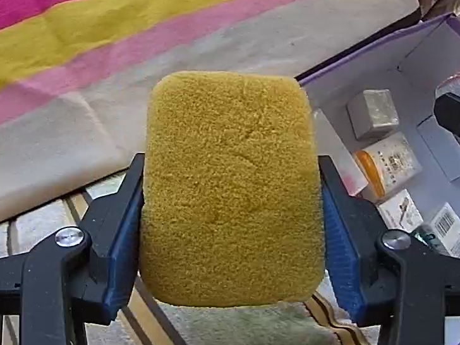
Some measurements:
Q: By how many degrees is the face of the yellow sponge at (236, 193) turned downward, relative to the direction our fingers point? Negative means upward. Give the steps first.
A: Normal (right, down, forward): [0.11, -0.17, -0.98]
Fingers: [-0.01, -0.52, 0.85]
Result: -41
